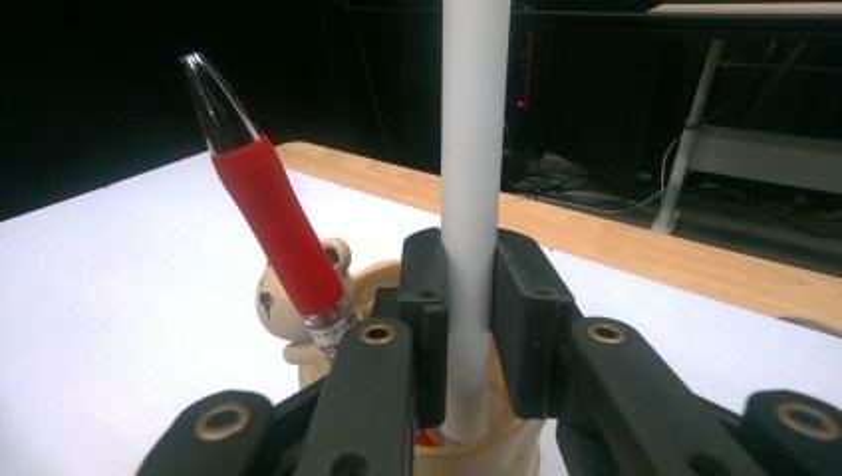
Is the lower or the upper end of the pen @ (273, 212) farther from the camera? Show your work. Ends: lower (347, 349); upper (187, 54)
Axis, upper to lower (right, down, forward): x=0.30, y=0.83, z=0.48
Result: lower
